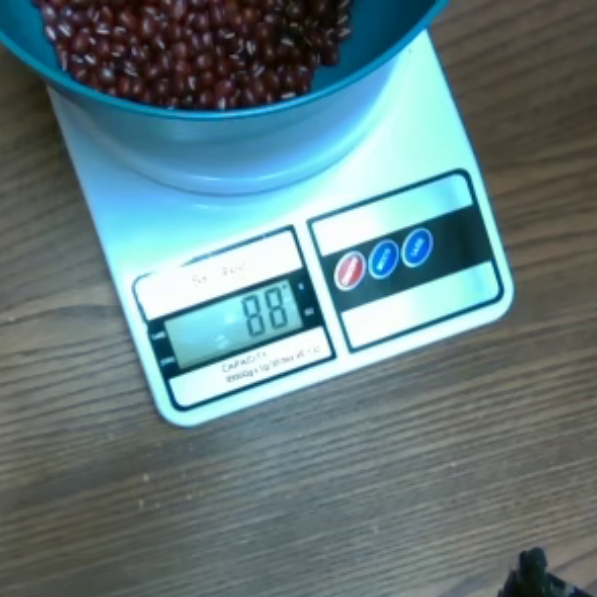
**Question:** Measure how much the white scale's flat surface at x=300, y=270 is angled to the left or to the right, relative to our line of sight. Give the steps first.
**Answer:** Normal (right, down, forward): (0.19, -0.06, -0.98)
Result: right by 11°

